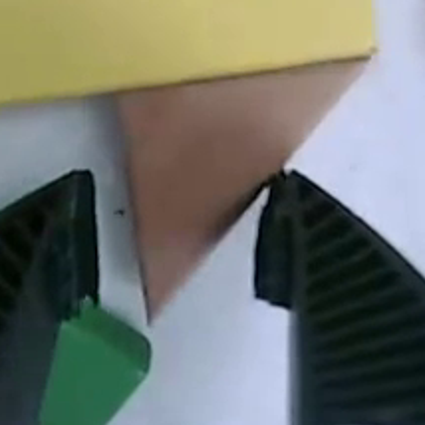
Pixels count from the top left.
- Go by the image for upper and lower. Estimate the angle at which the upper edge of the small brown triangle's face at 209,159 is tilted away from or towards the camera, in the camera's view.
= 19° towards
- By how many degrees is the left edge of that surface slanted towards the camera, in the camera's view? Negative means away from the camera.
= 3
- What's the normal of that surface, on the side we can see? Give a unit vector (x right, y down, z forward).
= (0.05, 0.38, -0.92)
